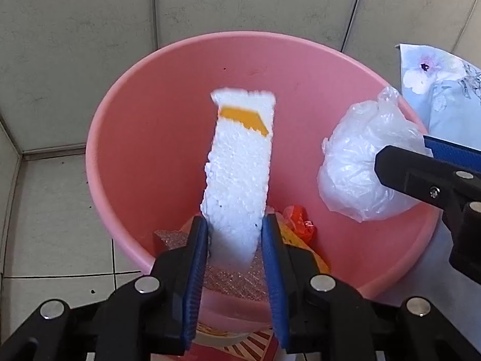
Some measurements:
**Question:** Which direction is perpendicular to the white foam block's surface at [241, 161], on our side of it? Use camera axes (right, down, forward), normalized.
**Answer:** (0.17, -0.52, -0.84)

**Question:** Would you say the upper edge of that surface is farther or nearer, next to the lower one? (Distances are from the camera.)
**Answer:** farther

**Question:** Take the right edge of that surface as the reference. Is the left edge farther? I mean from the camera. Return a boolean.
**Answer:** false

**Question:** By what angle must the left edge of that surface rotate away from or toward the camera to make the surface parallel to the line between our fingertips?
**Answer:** turn it 8° away from the camera

